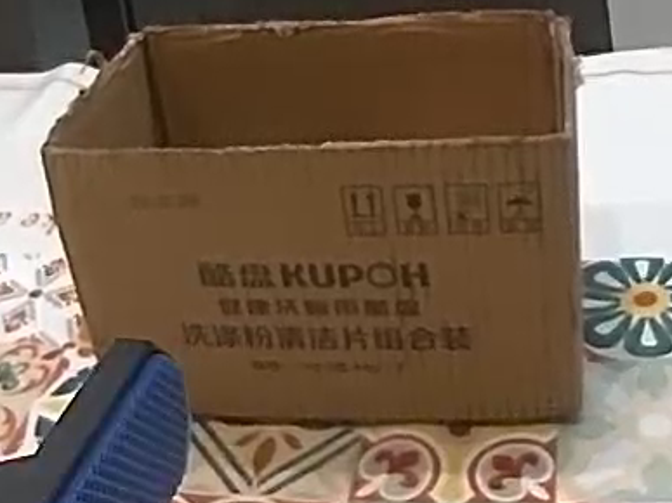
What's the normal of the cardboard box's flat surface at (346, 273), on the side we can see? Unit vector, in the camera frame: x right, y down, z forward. x=-0.18, y=0.55, z=-0.81
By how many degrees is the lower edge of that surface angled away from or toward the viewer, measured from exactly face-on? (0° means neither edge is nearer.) Away from the viewer by 35°.
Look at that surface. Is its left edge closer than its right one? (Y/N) N
